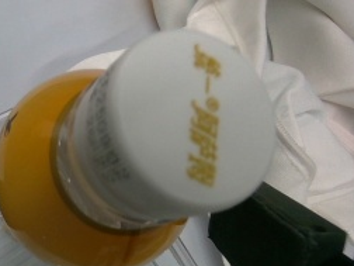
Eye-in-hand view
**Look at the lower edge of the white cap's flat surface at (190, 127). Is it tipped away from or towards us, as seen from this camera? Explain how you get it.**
Normal (right, down, forward): [0.53, -0.24, -0.82]
Result: towards

